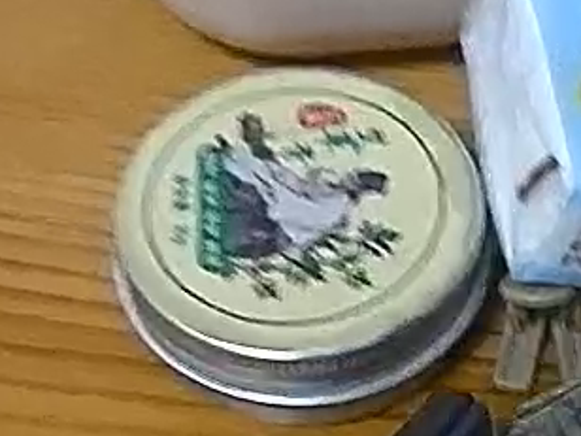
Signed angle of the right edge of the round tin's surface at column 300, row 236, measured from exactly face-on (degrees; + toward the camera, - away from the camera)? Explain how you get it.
Normal (right, down, forward): [-0.07, -0.60, -0.80]
Result: 4

